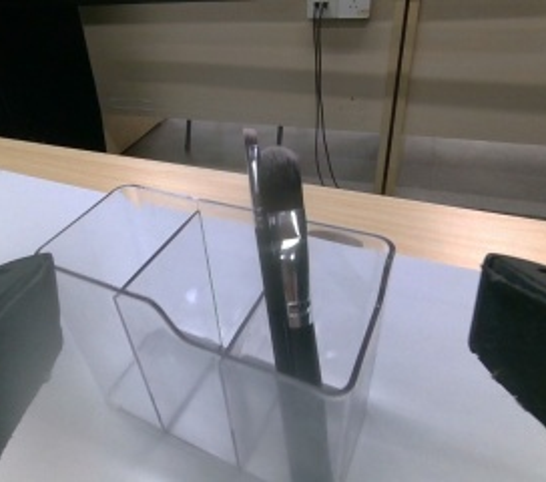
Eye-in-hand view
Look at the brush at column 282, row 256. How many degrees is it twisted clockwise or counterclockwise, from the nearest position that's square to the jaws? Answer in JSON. {"direction": "CCW", "degrees": 8}
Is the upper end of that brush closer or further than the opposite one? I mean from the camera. closer
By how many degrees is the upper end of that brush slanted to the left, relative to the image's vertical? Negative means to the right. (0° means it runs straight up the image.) 7
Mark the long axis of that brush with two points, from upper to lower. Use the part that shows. column 267, row 130 and column 298, row 386
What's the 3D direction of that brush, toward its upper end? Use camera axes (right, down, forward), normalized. [-0.12, -0.99, -0.09]
